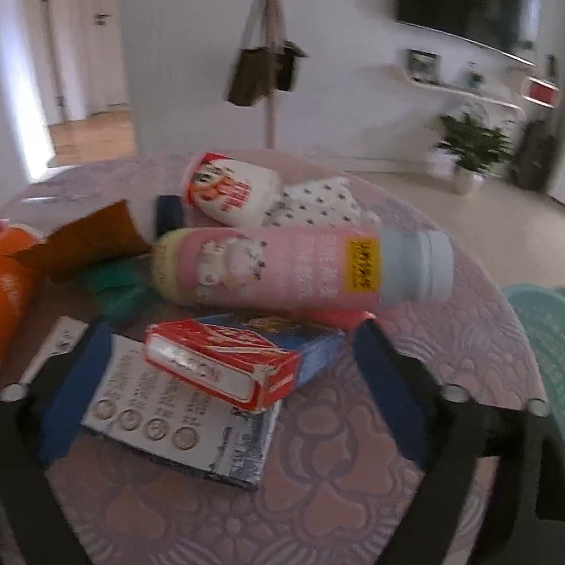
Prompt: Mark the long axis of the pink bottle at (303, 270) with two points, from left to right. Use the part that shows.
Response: (152, 269) and (452, 266)

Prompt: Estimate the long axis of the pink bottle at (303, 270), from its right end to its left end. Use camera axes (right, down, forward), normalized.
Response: x=-0.97, y=-0.01, z=0.24

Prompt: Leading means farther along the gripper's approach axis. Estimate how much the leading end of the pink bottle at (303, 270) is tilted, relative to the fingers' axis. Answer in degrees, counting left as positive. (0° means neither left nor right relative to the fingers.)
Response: 69

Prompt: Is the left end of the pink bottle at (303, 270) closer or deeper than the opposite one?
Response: deeper

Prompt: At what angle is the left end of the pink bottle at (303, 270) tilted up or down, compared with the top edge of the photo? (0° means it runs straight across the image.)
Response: 0°

